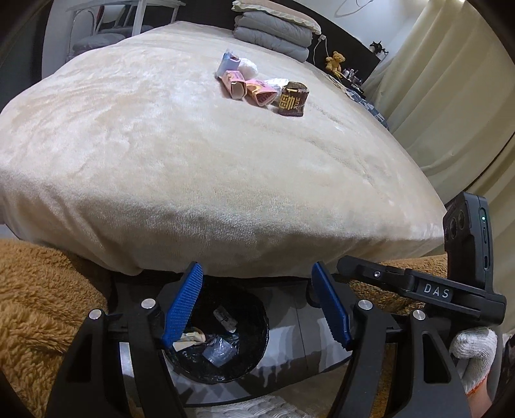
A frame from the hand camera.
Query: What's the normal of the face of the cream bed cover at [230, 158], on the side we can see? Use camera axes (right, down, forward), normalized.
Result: x=0.41, y=-0.49, z=-0.77
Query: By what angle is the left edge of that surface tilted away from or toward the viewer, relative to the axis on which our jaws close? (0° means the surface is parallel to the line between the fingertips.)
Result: Toward the viewer by 23°
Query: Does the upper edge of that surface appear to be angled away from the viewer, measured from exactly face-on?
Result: Yes
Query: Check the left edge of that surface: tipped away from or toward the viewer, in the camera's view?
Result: Toward the viewer
